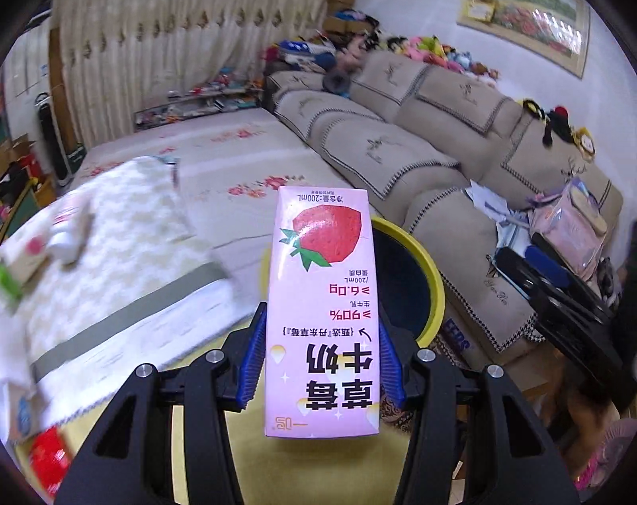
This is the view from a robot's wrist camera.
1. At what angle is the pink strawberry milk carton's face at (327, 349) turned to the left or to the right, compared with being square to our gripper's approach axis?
3° to the left.
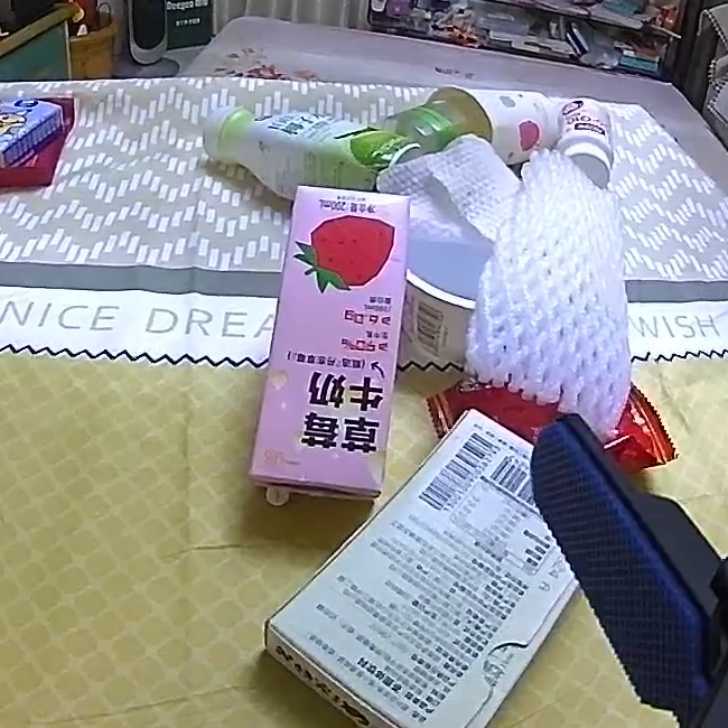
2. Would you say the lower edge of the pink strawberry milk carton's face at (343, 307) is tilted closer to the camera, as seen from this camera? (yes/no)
Yes.
